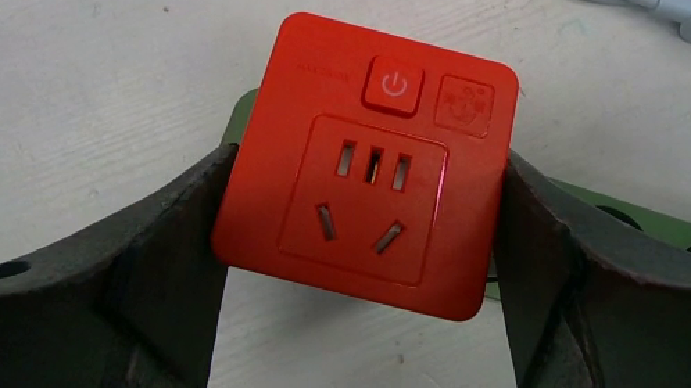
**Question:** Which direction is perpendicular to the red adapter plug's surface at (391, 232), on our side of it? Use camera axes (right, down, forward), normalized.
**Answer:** [-0.03, -0.07, -1.00]

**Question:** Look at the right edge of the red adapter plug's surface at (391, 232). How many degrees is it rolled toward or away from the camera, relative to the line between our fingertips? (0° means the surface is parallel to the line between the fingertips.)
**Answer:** Away from the camera by 3 degrees

